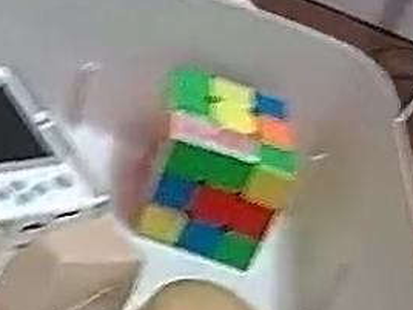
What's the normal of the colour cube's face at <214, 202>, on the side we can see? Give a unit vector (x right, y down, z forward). x=-0.02, y=0.57, z=-0.82
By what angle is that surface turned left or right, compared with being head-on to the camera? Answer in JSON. {"direction": "left", "degrees": 2}
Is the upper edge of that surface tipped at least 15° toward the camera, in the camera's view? Yes.
